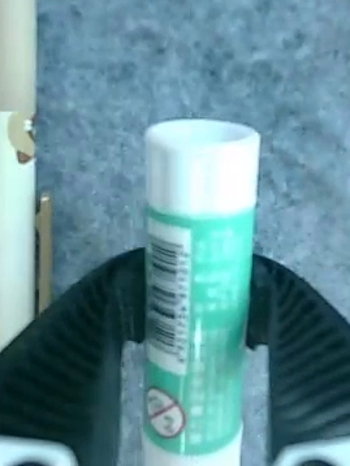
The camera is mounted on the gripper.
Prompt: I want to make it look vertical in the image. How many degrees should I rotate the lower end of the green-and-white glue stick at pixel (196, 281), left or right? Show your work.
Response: Ends: lower (191, 465); upper (200, 120)
Result: Turn it 2 degrees right.

